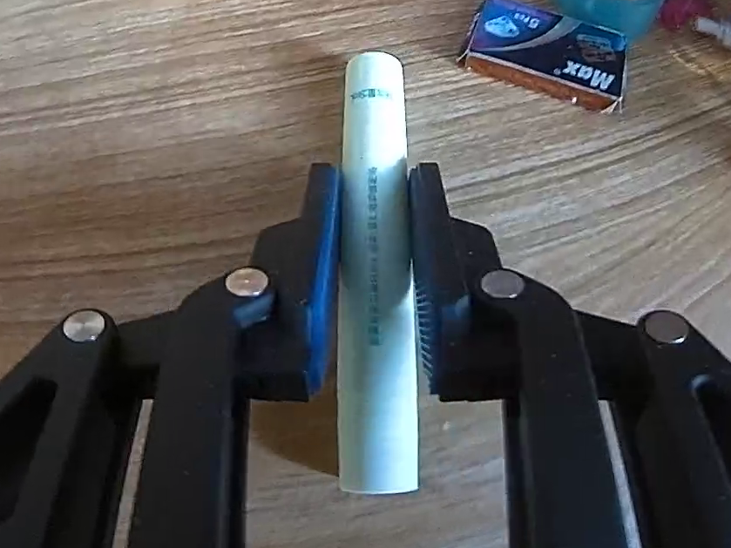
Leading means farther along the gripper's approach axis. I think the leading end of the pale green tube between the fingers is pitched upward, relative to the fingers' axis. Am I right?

yes

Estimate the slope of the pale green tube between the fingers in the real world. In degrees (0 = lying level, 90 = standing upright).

3 degrees

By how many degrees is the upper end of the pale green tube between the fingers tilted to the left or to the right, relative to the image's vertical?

to the left by 1 degree

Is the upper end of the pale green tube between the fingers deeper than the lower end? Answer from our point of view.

yes

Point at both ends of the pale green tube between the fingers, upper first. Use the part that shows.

(372, 53) and (380, 493)

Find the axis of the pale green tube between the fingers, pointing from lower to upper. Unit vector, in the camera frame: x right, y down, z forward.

[-0.01, -0.97, 0.23]

